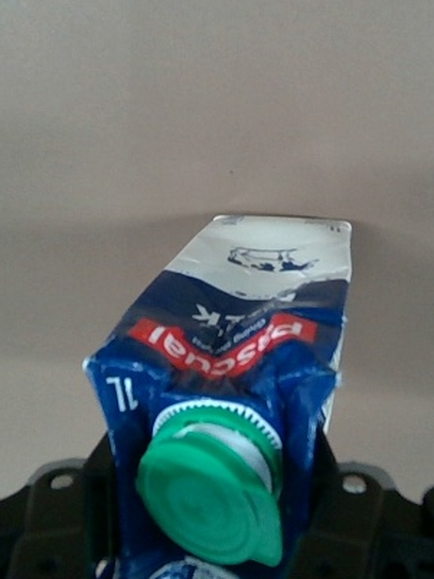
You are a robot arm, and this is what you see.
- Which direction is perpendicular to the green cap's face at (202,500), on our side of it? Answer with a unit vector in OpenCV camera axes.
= x=-0.34, y=0.39, z=-0.85
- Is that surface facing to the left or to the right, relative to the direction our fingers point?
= Left
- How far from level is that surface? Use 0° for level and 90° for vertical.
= 13°
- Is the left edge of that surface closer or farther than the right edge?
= Farther
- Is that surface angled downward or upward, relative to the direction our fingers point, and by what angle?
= Down by 12°
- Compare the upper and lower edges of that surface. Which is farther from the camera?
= Lower
